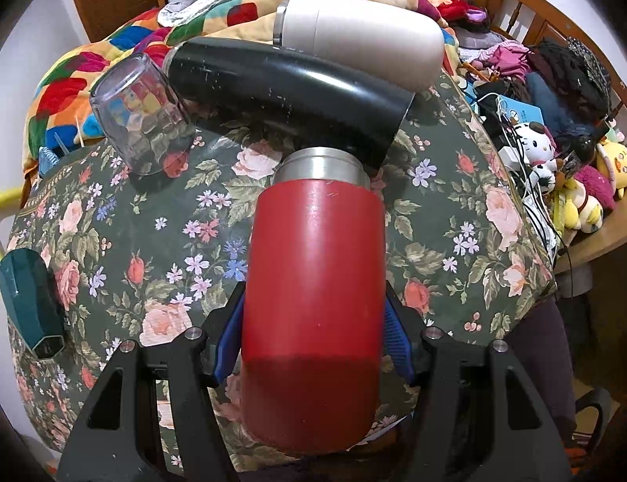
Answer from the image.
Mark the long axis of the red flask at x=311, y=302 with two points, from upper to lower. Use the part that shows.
x=320, y=147 and x=302, y=453
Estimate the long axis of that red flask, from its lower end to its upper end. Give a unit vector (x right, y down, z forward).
(0.06, -0.97, 0.24)
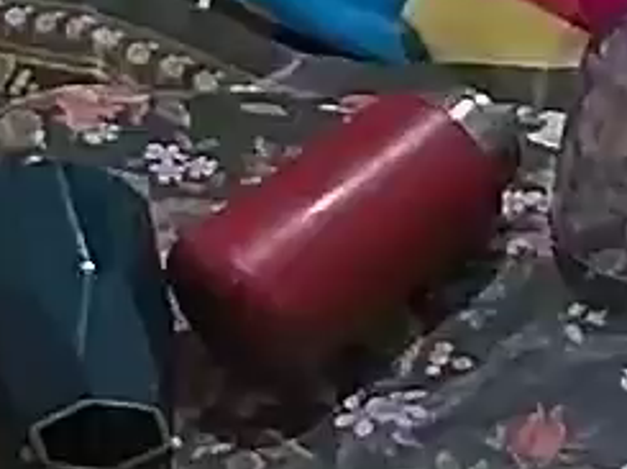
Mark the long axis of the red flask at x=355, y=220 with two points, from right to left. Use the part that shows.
x=505, y=102 and x=202, y=333
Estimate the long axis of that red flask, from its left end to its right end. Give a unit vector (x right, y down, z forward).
(0.70, -0.56, 0.43)
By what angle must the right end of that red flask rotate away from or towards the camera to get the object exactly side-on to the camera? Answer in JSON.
{"turn": "towards", "degrees": 28}
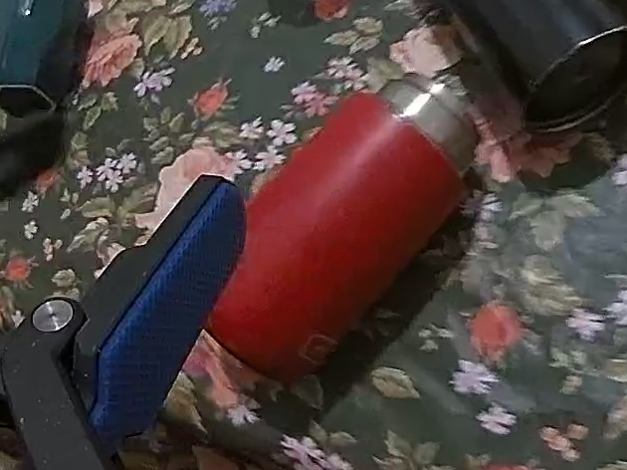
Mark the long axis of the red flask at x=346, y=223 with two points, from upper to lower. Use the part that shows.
x=454, y=83 and x=239, y=360
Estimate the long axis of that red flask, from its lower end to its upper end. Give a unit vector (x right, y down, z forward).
(0.62, -0.79, 0.02)
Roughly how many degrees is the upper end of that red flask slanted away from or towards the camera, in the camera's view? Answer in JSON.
{"direction": "away", "degrees": 4}
